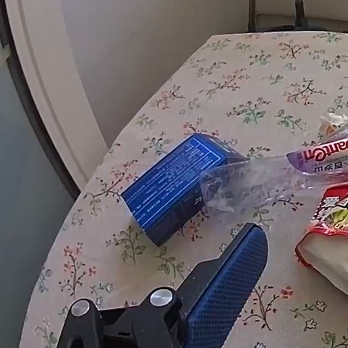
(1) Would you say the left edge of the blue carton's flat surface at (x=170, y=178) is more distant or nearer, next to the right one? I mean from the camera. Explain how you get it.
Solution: Normal (right, down, forward): x=-0.29, y=-0.66, z=-0.70
Result: more distant
